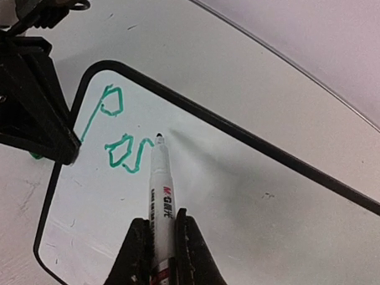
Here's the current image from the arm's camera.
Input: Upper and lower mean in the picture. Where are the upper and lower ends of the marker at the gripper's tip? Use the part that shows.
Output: (159, 134) and (165, 284)
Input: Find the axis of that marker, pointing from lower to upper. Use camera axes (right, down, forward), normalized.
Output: x=-0.11, y=-0.48, z=0.87
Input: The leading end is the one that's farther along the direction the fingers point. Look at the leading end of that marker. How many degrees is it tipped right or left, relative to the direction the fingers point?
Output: left by 1 degree
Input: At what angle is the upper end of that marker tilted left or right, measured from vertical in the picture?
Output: left by 2 degrees
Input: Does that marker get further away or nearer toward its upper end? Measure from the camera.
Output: further away
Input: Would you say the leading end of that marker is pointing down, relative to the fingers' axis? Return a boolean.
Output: true
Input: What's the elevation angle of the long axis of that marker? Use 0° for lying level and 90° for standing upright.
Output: 26 degrees
